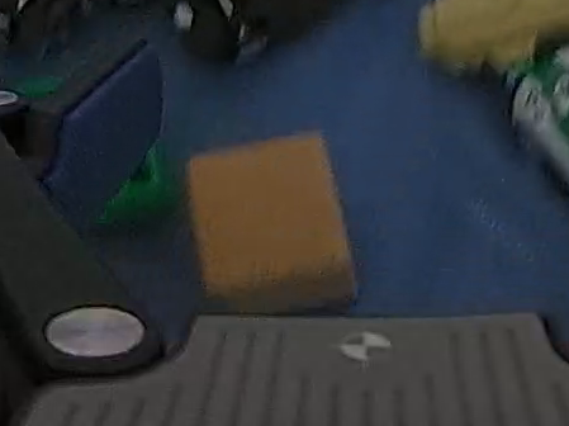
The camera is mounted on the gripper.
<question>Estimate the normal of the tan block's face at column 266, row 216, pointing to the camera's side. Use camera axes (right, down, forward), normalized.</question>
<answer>[-0.13, -0.32, -0.94]</answer>
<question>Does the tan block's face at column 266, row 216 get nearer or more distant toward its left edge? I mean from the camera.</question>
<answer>more distant</answer>
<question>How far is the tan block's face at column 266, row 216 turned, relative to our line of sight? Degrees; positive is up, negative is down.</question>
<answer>19</answer>
